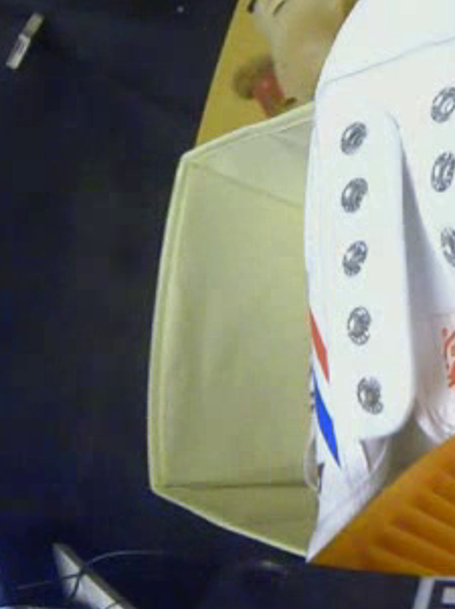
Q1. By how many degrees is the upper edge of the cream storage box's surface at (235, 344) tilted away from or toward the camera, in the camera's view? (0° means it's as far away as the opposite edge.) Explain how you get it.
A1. Normal (right, down, forward): x=0.52, y=-0.05, z=-0.85
Result: 0°.

